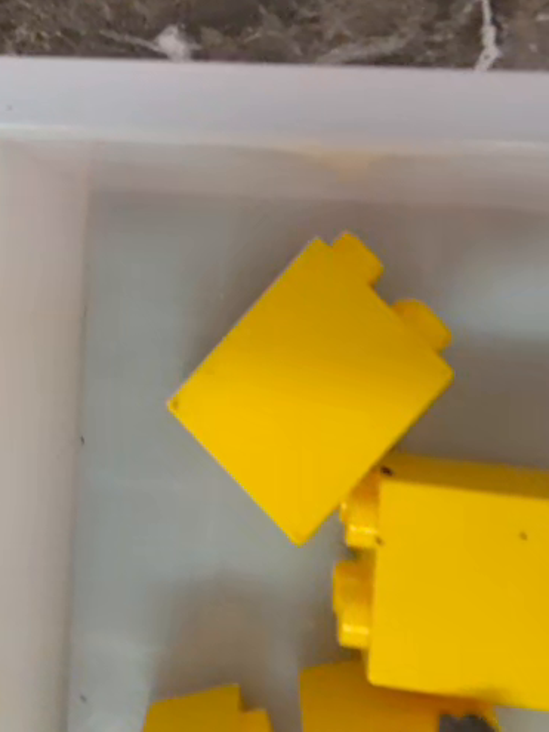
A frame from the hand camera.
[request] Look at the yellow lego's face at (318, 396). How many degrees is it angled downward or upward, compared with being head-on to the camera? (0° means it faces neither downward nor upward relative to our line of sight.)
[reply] Downward by 6°
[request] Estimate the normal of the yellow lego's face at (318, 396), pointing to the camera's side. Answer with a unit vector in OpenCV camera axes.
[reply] [-0.01, 0.07, -1.00]
